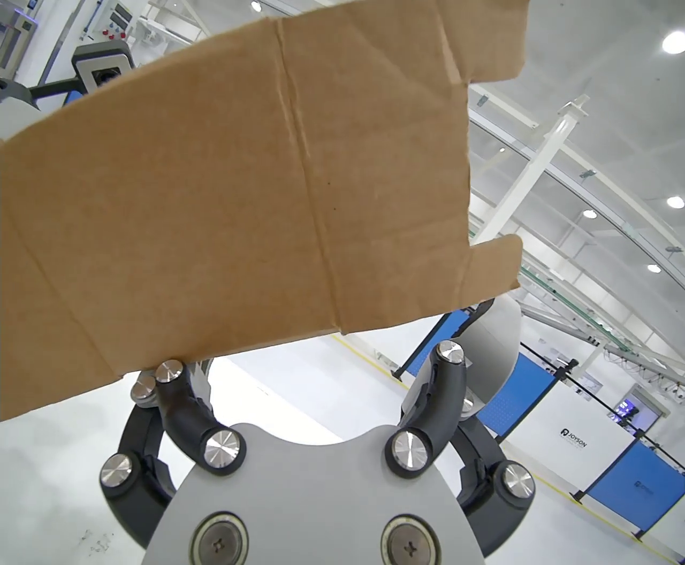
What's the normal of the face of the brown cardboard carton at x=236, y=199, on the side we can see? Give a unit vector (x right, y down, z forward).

(0.07, 0.40, -0.91)

